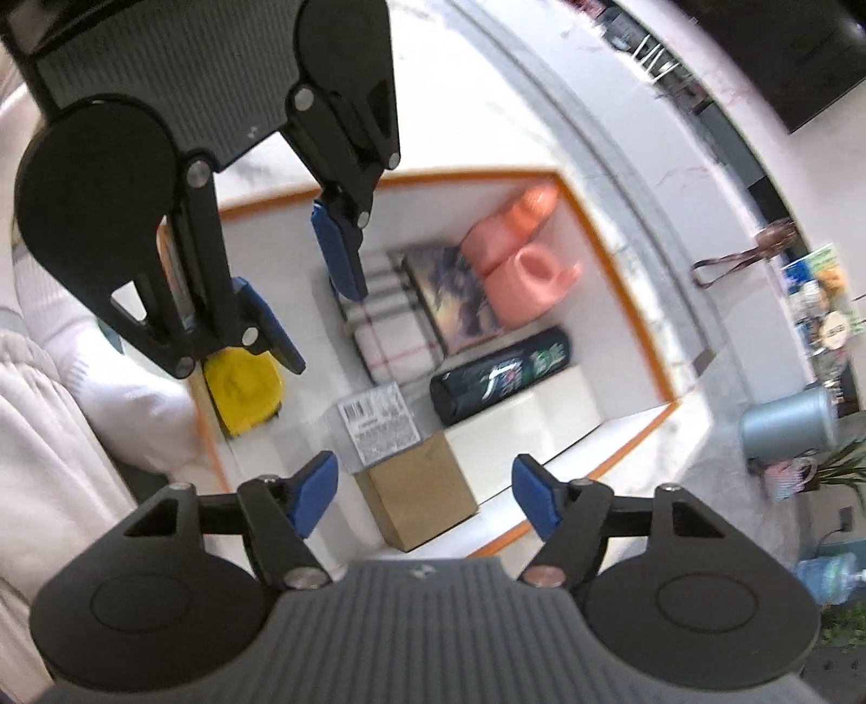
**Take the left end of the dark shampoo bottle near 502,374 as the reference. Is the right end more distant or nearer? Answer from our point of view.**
More distant.

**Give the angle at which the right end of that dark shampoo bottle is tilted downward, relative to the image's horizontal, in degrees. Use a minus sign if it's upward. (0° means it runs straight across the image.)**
-26

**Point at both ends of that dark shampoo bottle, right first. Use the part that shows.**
570,340 and 433,408

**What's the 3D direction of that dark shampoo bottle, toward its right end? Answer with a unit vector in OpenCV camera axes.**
(0.83, -0.34, 0.44)

